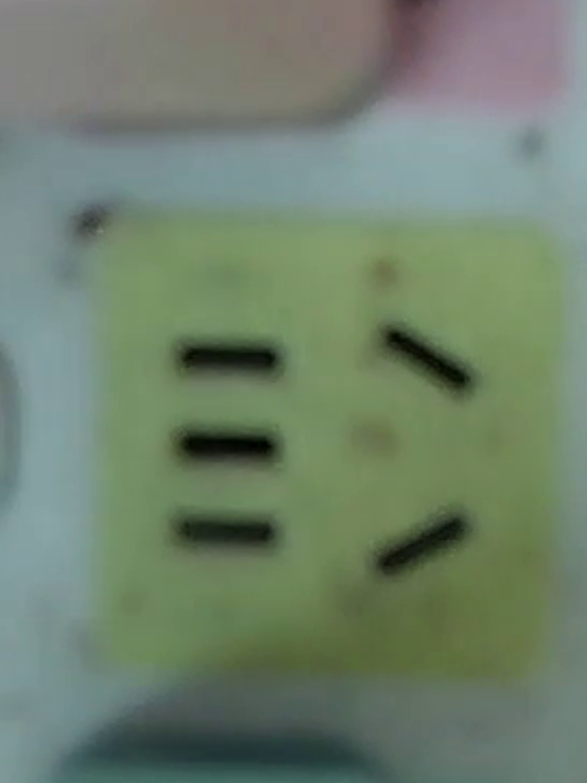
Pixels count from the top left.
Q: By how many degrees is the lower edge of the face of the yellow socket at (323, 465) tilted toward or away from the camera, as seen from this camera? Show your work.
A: Normal (right, down, forward): x=-0.03, y=0.06, z=-1.00
Result: 7 degrees away from the camera
